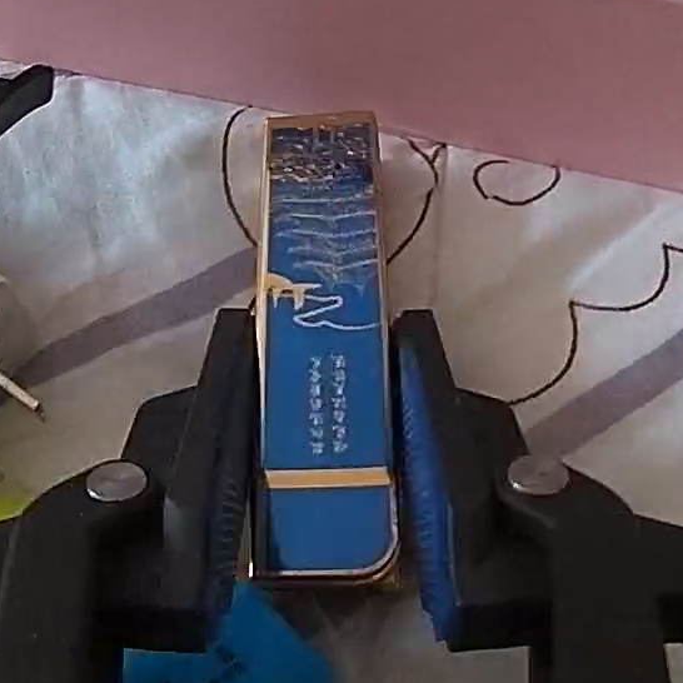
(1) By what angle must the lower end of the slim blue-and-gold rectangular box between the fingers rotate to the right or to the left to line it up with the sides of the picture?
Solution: Turn it 2° left
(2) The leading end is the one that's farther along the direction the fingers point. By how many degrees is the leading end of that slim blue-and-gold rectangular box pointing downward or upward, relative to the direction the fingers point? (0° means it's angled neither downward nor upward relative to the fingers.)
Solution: 34° up
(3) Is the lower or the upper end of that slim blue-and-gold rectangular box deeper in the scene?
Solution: Upper
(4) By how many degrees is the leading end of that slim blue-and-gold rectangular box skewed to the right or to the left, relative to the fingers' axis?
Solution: 2° left
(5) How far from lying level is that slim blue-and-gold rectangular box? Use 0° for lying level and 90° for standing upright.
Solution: 2°
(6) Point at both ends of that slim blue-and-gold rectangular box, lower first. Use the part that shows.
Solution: 333,584 and 317,113
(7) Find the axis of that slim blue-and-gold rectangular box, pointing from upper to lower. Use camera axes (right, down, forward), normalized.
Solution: [0.04, 0.90, -0.44]
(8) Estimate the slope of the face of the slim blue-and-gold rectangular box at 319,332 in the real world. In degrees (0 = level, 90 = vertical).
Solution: 2°
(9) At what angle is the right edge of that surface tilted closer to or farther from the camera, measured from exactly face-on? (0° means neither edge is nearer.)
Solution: 3° closer
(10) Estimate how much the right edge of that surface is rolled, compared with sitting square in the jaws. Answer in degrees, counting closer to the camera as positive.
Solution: 3
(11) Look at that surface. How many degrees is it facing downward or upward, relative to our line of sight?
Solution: 27° up
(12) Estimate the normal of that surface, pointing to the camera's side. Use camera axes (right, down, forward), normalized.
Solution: [-0.02, -0.44, -0.90]
